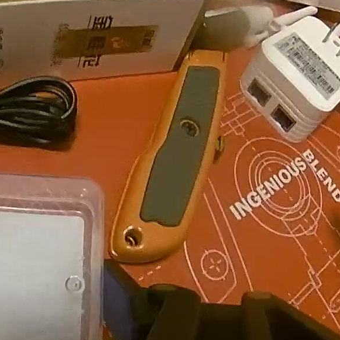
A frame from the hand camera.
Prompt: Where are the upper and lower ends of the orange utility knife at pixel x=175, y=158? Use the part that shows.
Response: x=211, y=48 and x=133, y=266

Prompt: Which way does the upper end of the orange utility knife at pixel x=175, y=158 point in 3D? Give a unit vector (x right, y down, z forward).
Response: x=0.28, y=-0.75, z=0.60

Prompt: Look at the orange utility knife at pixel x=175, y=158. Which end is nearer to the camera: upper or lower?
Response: lower

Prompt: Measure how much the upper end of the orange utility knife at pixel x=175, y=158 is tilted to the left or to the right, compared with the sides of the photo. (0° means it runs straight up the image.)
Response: right by 20 degrees

